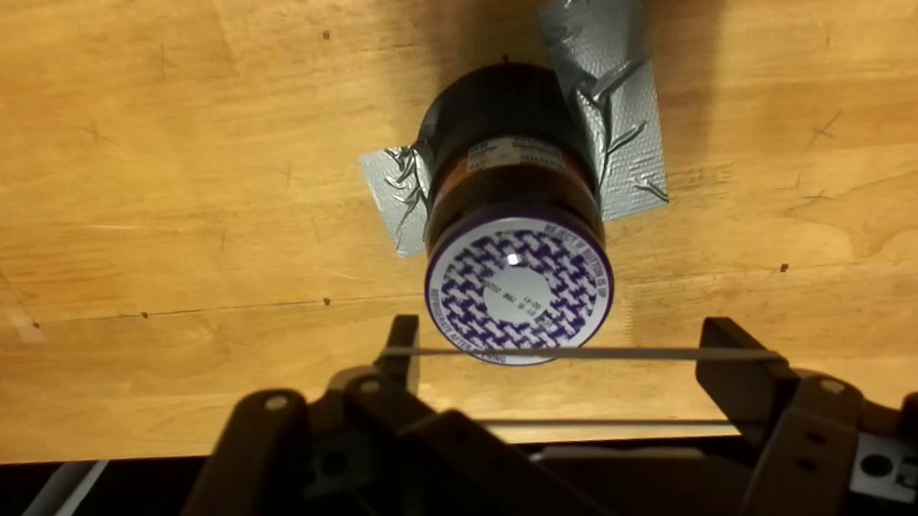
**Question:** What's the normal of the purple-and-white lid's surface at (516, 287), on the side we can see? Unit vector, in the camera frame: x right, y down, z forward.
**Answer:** [-0.08, 0.52, -0.85]

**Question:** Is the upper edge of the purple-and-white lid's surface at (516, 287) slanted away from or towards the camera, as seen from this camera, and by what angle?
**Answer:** 35° towards

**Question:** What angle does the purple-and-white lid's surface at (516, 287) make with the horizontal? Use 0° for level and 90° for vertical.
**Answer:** 1°

